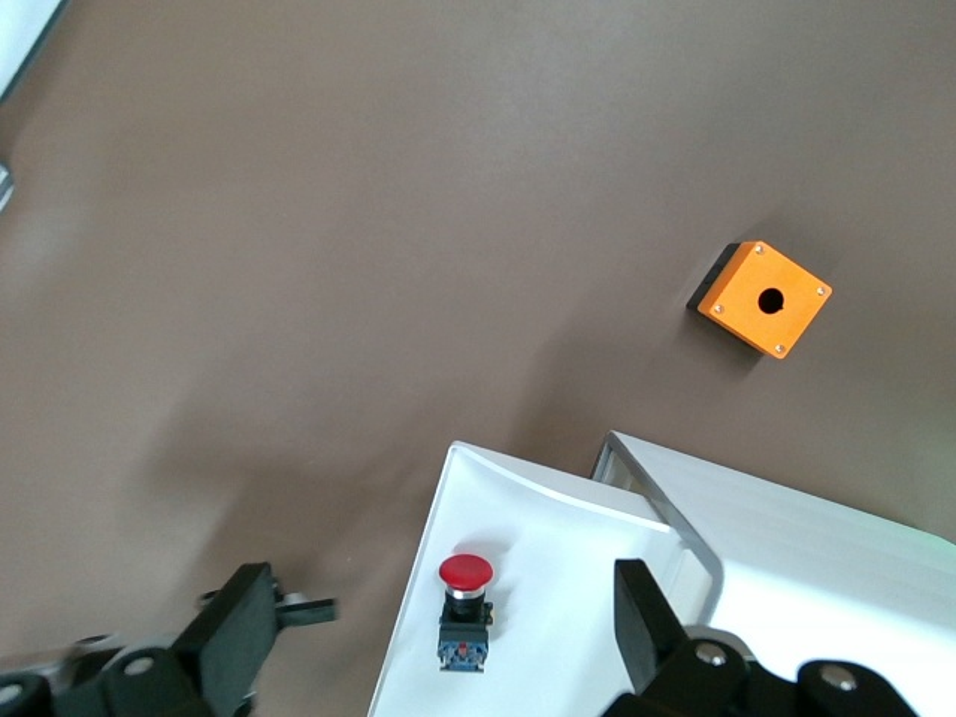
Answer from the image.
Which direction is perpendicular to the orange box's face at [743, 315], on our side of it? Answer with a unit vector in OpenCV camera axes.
[-0.03, 0.16, -0.99]
